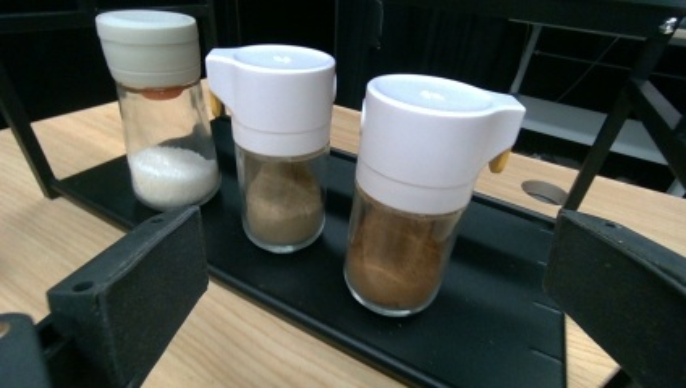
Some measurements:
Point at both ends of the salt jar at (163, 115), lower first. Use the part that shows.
(177, 207) and (146, 10)

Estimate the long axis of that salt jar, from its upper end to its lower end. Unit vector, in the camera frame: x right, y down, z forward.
x=-0.13, y=0.83, z=0.55

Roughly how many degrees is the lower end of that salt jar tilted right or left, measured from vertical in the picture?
9 degrees right

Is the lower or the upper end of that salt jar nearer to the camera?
upper

